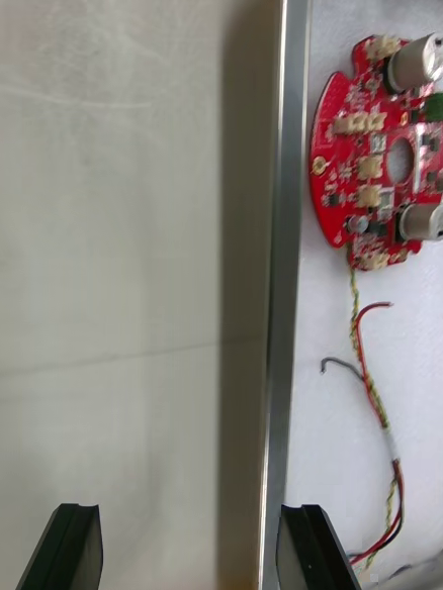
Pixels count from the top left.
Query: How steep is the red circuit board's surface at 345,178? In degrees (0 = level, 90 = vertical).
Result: 2°
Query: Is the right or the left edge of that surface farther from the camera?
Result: the right edge
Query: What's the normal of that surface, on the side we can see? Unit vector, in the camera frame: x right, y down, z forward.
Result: x=0.42, y=0.18, z=-0.89
